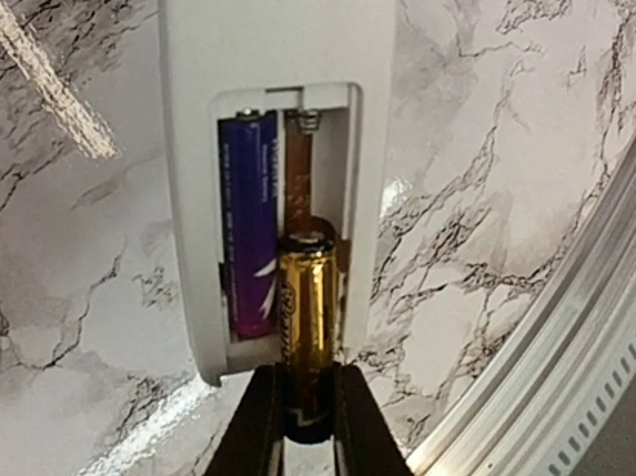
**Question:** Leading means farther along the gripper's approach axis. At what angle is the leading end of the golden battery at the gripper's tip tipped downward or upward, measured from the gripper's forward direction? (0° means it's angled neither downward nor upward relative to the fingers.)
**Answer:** Upward by 74 deg.

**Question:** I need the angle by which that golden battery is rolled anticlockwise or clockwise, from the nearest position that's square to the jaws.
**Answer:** Clockwise by 1 deg.

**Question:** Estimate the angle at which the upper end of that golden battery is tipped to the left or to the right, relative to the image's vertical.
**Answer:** 0 deg.

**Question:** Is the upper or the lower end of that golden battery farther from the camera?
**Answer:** The lower end.

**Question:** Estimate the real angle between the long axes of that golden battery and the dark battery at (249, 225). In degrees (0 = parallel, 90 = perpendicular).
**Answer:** 11 deg.

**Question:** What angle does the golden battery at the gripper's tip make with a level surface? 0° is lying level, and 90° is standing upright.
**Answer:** 15 deg.

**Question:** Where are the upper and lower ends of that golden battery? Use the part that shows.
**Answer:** (309, 218) and (308, 441)

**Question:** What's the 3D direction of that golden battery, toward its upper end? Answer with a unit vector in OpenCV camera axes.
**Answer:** (0.01, -0.93, -0.36)

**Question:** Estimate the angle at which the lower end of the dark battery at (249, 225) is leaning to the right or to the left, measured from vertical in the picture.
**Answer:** To the right by 1 deg.

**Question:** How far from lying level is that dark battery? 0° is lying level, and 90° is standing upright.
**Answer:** 25 deg.

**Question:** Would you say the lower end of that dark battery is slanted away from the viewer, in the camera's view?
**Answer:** Yes.

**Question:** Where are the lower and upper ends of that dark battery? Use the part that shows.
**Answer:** (251, 338) and (249, 112)

